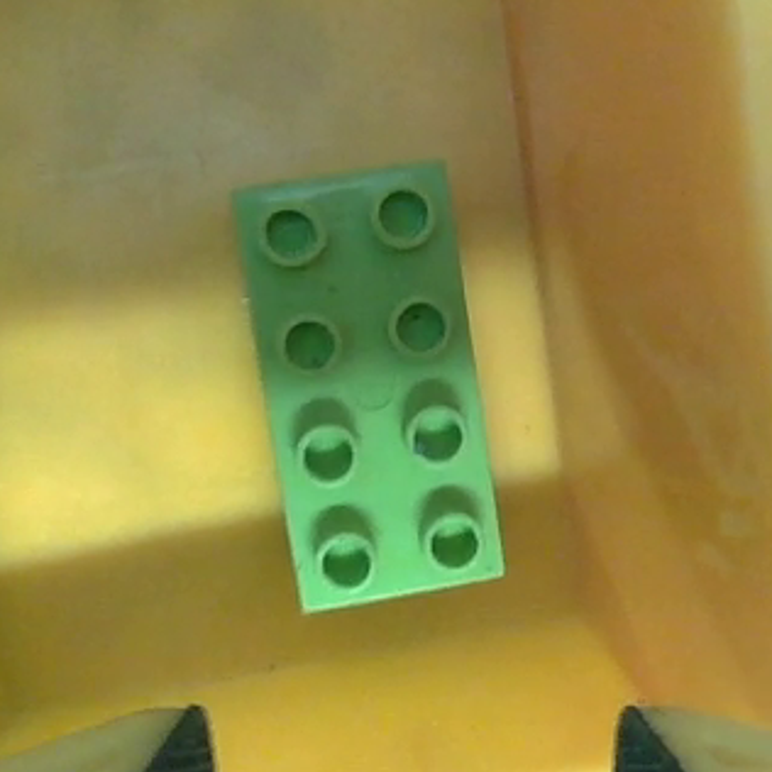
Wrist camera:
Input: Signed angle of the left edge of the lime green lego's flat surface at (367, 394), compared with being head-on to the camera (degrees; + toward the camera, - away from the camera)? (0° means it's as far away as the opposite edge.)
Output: 4
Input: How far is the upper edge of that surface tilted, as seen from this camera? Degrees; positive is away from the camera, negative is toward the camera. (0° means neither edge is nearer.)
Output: -6
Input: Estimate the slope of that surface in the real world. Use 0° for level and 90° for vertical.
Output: 1°.
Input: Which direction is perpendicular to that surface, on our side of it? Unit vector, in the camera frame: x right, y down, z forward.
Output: (0.09, 0.09, -0.99)
